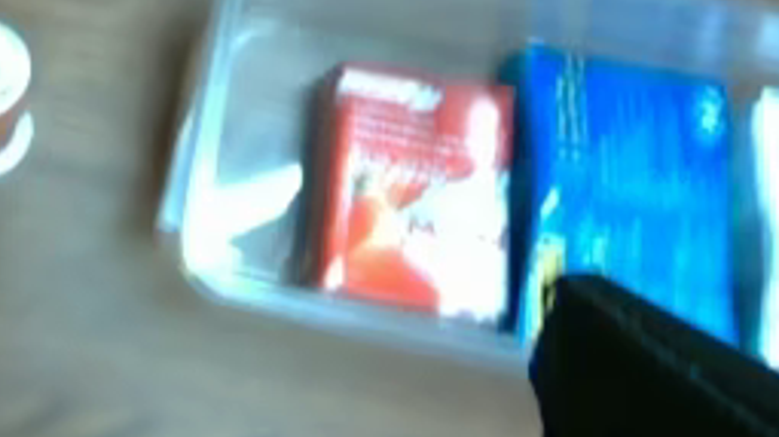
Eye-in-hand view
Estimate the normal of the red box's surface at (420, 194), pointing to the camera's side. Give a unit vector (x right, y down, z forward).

[0.37, -0.06, -0.93]

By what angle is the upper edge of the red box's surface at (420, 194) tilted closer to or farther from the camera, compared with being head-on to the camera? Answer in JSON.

{"direction": "farther", "degrees": 5}

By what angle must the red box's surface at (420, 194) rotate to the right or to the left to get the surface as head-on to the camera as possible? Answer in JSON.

{"turn": "left", "degrees": 23}

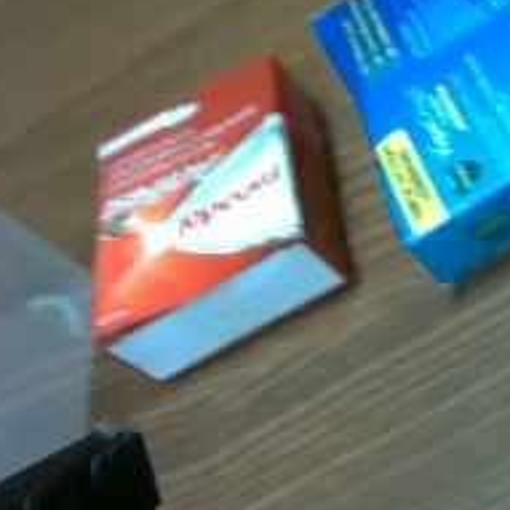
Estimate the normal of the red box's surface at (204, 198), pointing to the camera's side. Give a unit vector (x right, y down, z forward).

[-0.56, -0.48, -0.67]

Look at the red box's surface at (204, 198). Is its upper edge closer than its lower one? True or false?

false

